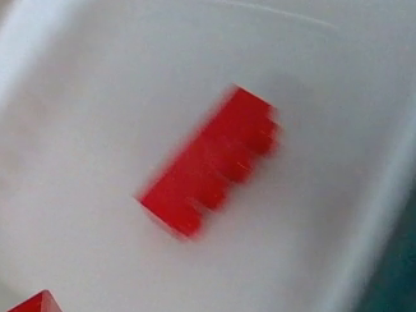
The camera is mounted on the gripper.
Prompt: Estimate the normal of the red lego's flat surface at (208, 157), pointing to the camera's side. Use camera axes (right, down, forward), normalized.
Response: (-0.03, -0.31, -0.95)

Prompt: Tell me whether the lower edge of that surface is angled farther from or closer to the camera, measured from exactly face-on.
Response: closer to the camera

